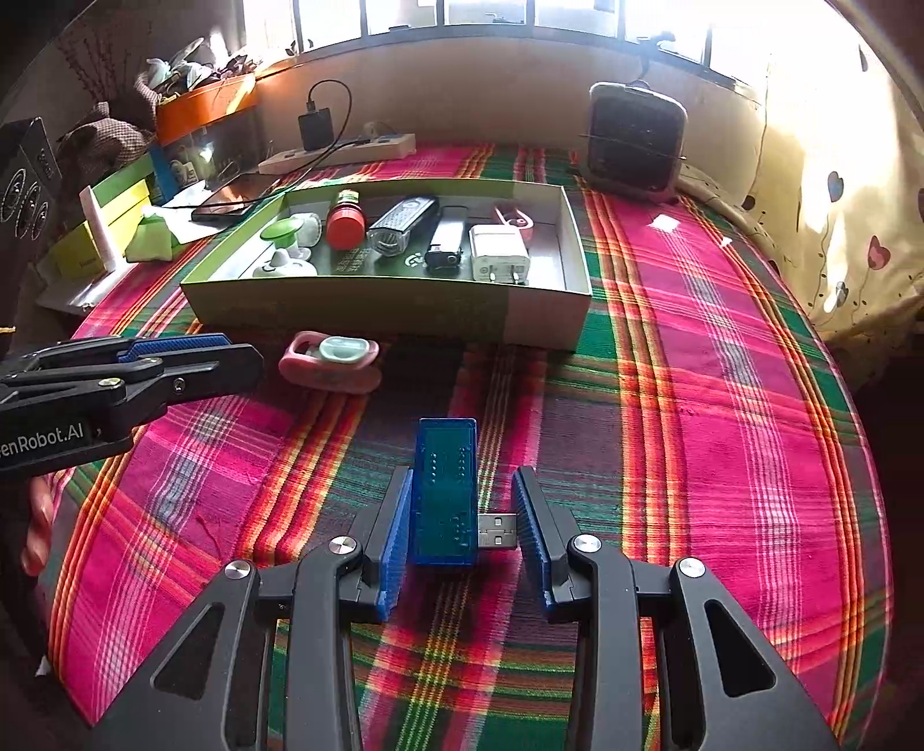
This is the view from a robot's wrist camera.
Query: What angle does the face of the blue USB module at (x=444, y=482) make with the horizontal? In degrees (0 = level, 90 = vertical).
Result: 6 deg
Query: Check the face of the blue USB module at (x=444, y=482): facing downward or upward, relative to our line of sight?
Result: up
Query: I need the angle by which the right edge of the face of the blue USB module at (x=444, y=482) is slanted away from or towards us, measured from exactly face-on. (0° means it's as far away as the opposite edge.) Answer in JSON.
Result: {"direction": "towards", "degrees": 9}
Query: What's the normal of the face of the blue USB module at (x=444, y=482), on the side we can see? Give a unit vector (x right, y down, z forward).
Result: [-0.10, -0.61, -0.78]
